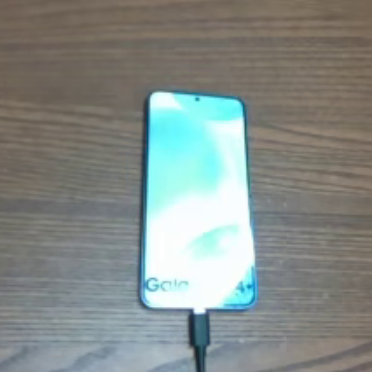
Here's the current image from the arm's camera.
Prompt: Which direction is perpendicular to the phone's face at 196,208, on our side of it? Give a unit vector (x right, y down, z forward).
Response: [0.17, -0.37, -0.91]

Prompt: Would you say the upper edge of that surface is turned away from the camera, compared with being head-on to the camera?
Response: Yes

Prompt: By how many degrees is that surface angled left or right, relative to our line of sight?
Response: 11° right

